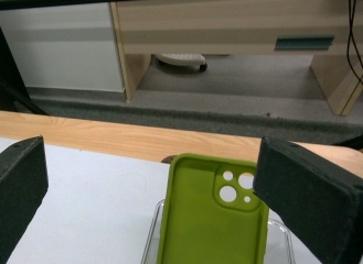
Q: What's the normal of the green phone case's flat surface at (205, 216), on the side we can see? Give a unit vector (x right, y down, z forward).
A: [-0.02, -0.18, -0.98]
